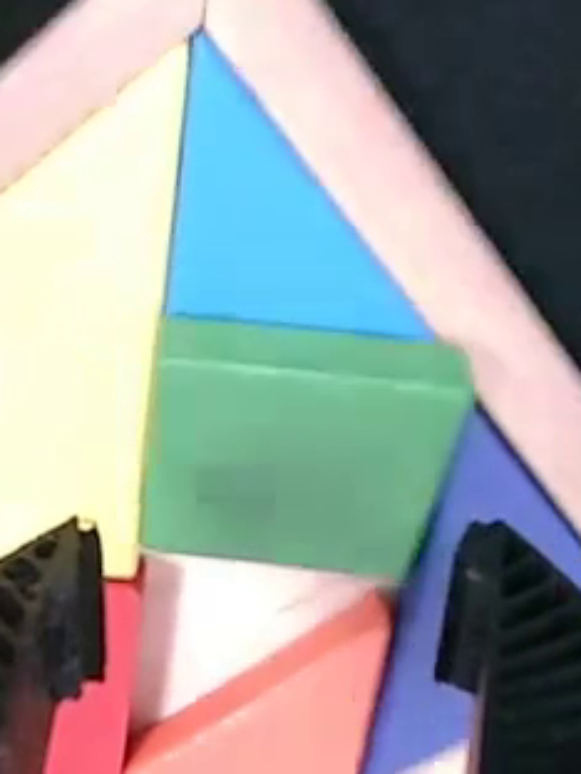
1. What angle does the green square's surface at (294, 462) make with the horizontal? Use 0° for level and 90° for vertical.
4 deg.
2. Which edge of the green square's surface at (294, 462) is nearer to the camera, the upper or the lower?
The upper edge.
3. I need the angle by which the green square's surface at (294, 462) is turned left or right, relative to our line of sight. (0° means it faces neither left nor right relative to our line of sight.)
Right by 2 deg.
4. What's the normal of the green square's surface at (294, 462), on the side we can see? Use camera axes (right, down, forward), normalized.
x=0.02, y=0.50, z=-0.86
